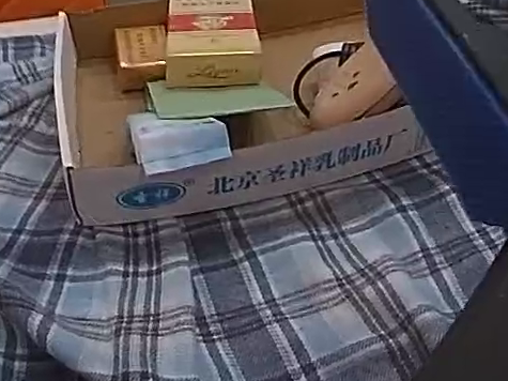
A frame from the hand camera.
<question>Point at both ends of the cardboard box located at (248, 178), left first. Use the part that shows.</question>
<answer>(67, 206) and (424, 127)</answer>
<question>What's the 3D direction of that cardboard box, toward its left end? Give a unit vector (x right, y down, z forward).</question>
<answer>(-0.96, 0.20, -0.19)</answer>
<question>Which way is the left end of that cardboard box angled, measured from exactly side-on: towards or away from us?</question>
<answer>towards</answer>
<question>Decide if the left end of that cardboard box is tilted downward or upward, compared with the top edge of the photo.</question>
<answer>down</answer>
